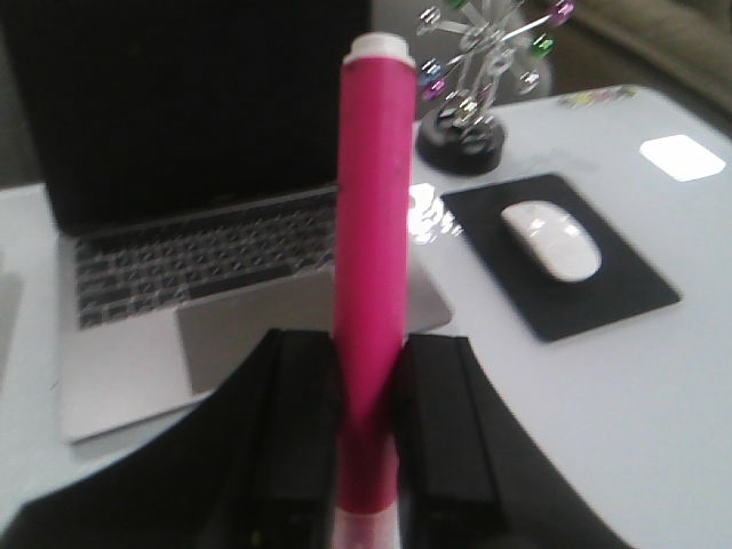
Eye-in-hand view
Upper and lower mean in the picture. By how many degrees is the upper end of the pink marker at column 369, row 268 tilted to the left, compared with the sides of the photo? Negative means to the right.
-2
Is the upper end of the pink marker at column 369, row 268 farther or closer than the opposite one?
Closer.
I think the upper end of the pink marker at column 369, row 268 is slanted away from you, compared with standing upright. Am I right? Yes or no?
Yes.
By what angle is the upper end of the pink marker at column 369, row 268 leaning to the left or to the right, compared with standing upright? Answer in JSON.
{"direction": "left", "degrees": 9}
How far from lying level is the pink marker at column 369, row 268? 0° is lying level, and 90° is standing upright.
53 degrees.
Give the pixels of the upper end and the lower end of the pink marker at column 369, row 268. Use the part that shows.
column 376, row 32 and column 362, row 513
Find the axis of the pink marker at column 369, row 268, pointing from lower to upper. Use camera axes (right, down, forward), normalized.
(0.03, -0.99, -0.17)
